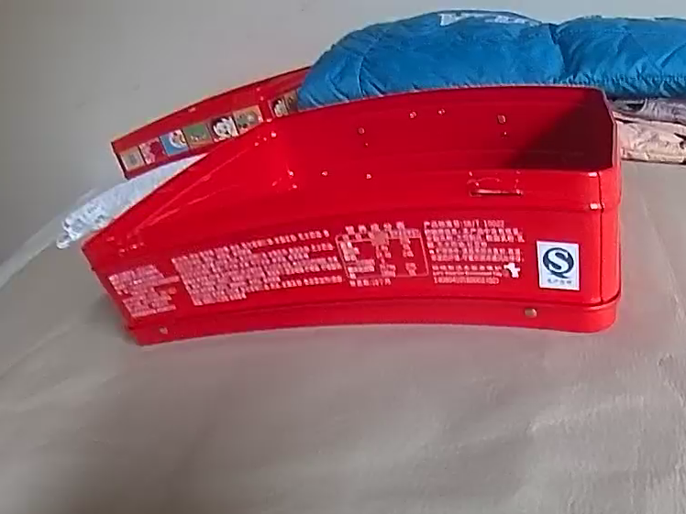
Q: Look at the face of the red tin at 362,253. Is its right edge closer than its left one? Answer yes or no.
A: Yes.
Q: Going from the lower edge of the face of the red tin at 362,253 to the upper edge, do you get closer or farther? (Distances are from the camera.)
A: Closer.
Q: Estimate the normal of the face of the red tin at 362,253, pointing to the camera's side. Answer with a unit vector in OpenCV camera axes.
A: x=-0.34, y=0.44, z=-0.83
